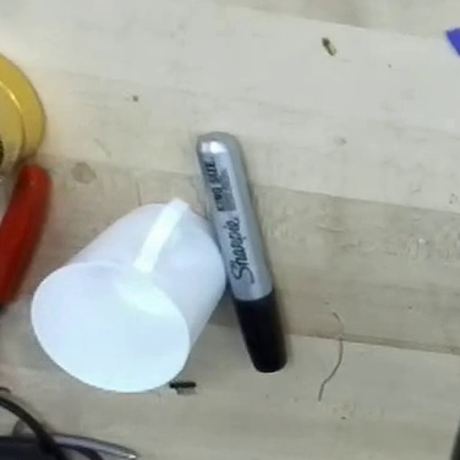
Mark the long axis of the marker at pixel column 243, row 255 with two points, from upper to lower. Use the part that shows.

column 213, row 132 and column 273, row 371

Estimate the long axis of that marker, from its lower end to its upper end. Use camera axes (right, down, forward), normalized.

x=-0.20, y=-0.92, z=-0.35

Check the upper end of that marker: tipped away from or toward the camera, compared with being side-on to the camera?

toward

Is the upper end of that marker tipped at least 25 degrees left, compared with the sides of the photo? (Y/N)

N

